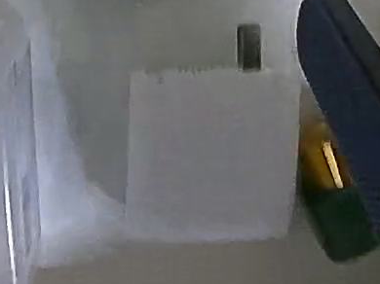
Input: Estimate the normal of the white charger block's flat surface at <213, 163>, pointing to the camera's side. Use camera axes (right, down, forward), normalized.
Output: [0.06, 0.22, -0.97]
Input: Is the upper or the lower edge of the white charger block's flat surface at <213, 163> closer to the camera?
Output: Upper
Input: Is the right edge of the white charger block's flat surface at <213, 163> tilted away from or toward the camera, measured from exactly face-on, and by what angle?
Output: Away by 6 degrees
